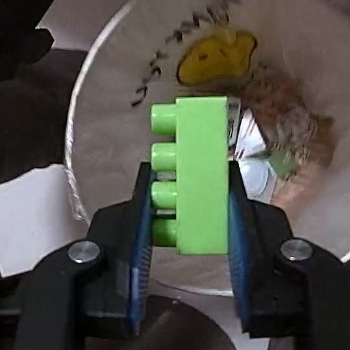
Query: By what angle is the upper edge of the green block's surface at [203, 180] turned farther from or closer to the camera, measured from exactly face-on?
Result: Closer to the camera by 3°.
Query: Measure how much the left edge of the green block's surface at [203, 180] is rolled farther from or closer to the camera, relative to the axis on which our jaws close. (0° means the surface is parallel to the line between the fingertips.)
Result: Farther from the camera by 6°.
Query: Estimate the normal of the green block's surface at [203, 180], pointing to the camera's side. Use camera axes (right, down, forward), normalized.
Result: x=-0.12, y=0.04, z=-0.99
